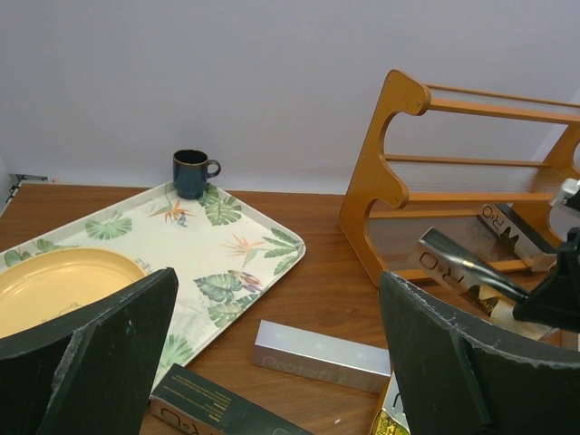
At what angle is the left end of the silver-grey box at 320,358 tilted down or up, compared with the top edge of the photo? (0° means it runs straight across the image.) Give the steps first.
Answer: Ends: left 255,340; right 389,376
Result: Up by 15°
